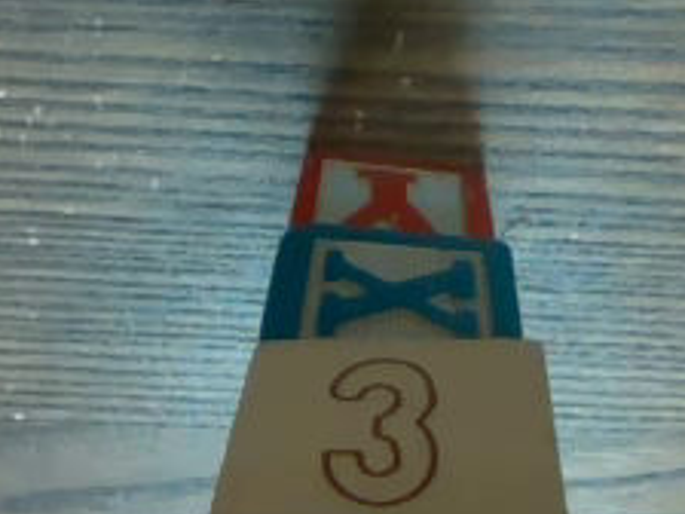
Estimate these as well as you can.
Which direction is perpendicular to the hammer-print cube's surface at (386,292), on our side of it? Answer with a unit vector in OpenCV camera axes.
[-0.02, -0.77, -0.64]

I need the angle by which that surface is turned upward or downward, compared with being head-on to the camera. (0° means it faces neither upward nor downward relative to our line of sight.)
48° up

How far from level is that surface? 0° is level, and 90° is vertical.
83°

